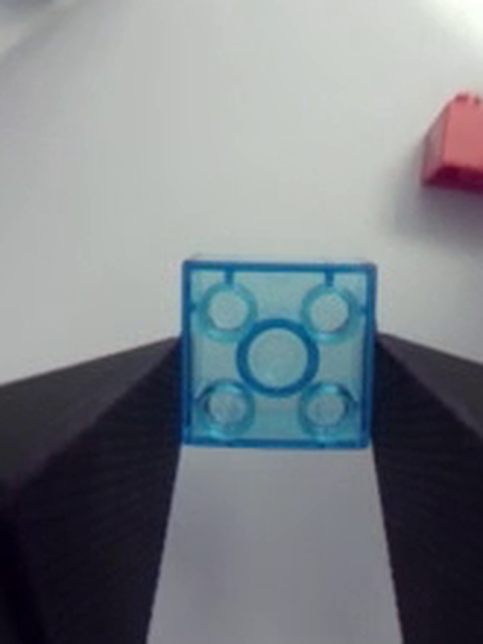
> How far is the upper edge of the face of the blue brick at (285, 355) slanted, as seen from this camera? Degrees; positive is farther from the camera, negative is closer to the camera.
-8
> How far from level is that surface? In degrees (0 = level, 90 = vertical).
4 degrees
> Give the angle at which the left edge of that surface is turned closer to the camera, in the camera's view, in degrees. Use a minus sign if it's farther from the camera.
0
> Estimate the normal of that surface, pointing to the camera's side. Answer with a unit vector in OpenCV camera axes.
(-0.07, 0.08, -0.99)
